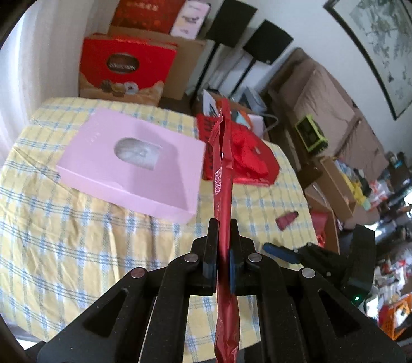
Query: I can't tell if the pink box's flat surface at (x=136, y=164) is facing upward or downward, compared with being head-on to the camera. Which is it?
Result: Upward.
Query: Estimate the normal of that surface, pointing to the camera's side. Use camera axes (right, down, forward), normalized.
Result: x=0.39, y=-0.52, z=-0.76
